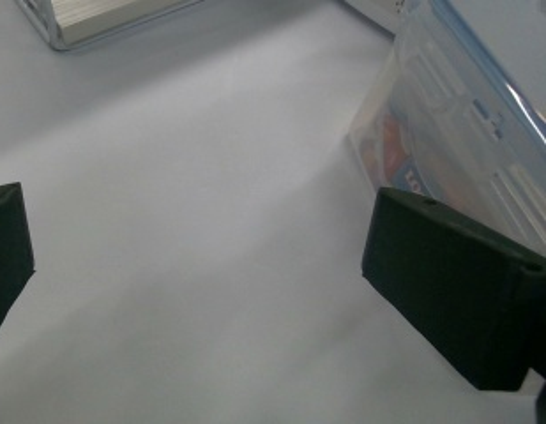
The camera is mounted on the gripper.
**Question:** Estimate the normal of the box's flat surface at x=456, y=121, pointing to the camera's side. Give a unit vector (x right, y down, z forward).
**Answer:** (-0.94, 0.23, -0.26)

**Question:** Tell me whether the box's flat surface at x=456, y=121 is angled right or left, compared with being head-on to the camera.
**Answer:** Left.

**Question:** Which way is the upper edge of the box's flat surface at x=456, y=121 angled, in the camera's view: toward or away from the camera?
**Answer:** Toward.

